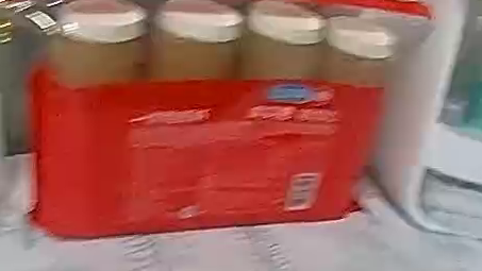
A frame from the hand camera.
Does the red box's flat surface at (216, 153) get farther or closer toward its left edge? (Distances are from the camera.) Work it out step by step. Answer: Normal (right, down, forward): x=0.36, y=0.52, z=-0.78
Result: Closer.
